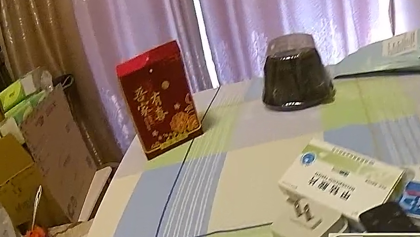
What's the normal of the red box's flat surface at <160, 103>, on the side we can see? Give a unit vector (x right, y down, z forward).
(0.26, 0.30, -0.92)
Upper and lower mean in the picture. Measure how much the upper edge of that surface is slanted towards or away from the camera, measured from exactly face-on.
15° towards
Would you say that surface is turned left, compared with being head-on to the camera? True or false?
False
